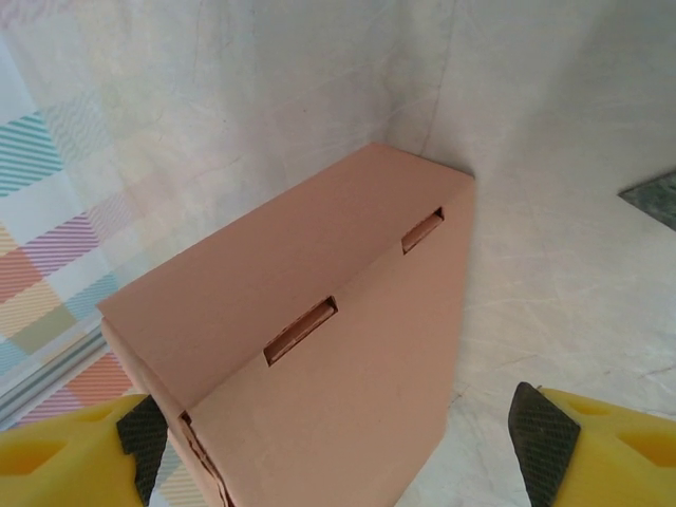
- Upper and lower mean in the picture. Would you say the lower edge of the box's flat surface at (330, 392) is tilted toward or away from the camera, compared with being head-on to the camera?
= Away
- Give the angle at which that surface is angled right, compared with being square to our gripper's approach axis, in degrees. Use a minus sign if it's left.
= 45
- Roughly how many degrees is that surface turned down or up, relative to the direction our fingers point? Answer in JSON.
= {"direction": "down", "degrees": 7}
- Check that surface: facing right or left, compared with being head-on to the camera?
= Right
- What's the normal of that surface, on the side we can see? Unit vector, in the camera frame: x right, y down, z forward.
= (0.71, 0.38, -0.59)
